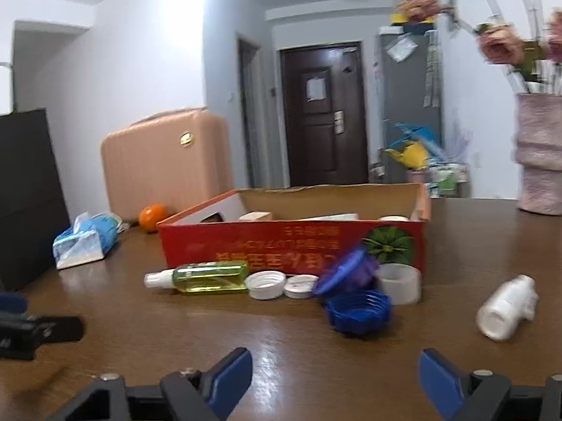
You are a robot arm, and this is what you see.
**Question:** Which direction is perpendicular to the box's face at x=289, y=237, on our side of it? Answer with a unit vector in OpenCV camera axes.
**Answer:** x=-0.35, y=0.28, z=-0.89

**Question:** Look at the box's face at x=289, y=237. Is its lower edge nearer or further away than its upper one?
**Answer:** further away

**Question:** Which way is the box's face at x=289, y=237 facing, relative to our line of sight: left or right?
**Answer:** left

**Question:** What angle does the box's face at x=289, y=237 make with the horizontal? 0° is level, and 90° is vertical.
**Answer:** 87°

